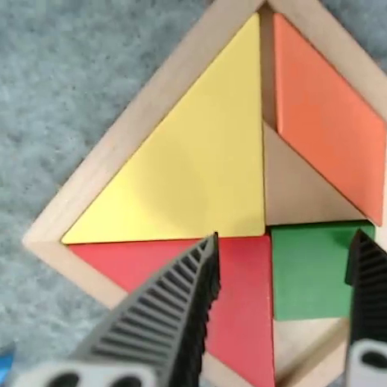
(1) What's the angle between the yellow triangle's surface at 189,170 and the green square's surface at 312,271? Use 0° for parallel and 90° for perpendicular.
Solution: 2°
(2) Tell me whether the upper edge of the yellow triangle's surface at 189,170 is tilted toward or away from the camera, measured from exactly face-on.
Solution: toward the camera
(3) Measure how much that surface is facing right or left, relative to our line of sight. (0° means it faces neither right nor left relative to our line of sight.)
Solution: left by 11°
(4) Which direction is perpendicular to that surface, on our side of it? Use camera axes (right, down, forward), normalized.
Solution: x=-0.17, y=0.34, z=-0.92
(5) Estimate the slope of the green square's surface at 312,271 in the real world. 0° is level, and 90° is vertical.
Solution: 2°
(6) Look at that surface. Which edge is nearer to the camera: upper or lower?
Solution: the upper edge
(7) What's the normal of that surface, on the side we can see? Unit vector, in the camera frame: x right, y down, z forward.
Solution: x=-0.15, y=0.37, z=-0.92
